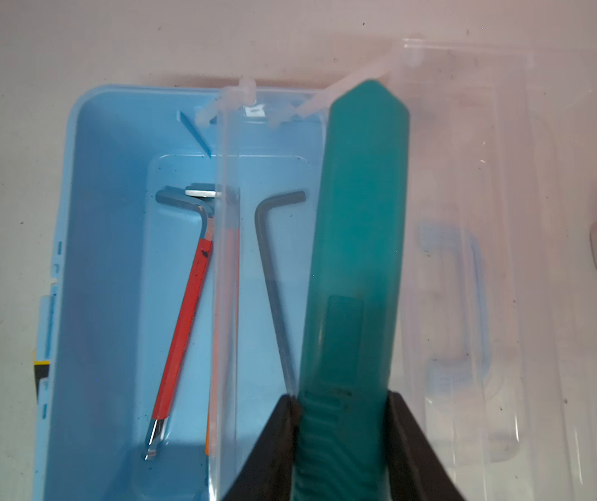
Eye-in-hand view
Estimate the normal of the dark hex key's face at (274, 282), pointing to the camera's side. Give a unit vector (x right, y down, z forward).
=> [-0.06, -0.12, -0.99]
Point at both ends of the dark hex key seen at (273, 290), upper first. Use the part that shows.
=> (255, 191) and (292, 395)
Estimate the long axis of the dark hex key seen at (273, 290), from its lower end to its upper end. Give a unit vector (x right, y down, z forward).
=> [-0.20, -0.97, 0.13]
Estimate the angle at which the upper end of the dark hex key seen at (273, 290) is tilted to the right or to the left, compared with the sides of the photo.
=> 10 degrees left
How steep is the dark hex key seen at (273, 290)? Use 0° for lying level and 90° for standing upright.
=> 1 degree
